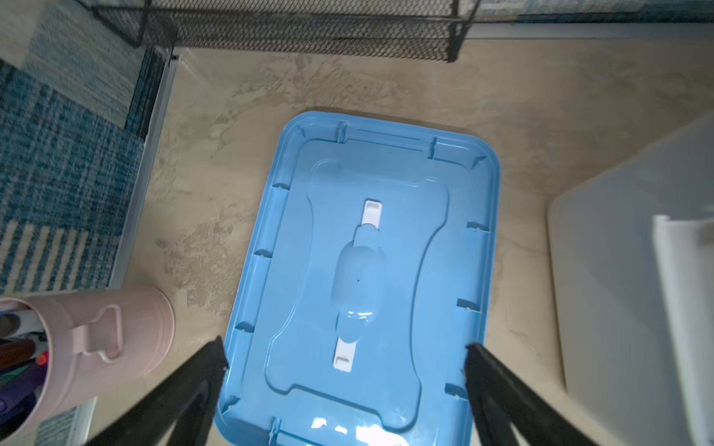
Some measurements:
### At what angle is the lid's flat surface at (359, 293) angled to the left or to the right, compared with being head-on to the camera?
3° to the left.

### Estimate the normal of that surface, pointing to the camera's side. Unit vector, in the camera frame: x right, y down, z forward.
(-0.06, -0.17, -0.98)

